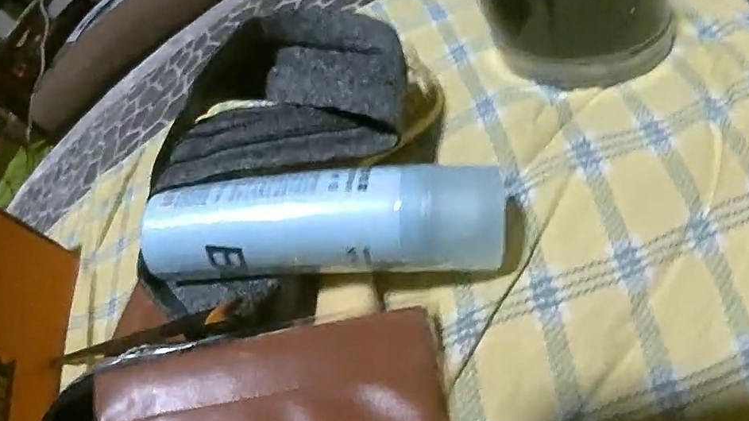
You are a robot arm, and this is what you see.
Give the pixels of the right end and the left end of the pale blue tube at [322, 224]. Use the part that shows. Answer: [506, 220] and [140, 240]
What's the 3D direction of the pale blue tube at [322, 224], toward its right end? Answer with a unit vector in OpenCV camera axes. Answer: x=0.98, y=-0.03, z=-0.18
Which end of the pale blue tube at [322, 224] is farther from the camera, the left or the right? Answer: left
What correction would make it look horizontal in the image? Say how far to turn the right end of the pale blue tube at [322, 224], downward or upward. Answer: turn it down by 3°
